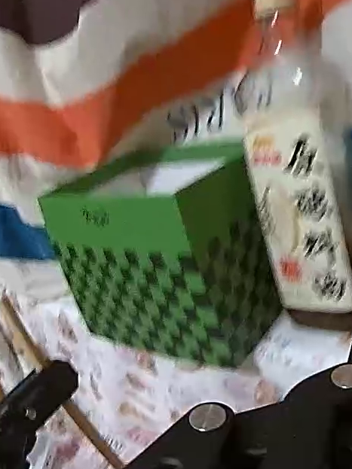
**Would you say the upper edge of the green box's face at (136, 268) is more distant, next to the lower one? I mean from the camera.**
no

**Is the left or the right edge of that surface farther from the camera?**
the left edge

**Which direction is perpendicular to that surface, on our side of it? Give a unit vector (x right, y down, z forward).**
(-0.61, 0.44, -0.66)

